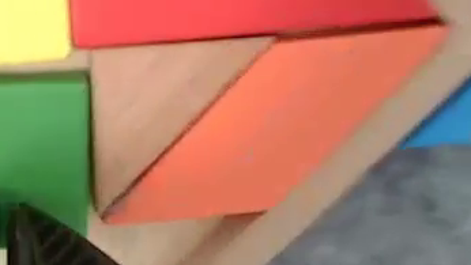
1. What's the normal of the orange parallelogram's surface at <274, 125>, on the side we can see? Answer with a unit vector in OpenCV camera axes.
[0.37, 0.38, -0.85]
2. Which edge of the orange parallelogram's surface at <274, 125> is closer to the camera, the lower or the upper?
Upper
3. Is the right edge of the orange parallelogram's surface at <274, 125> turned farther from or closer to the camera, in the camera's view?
Farther
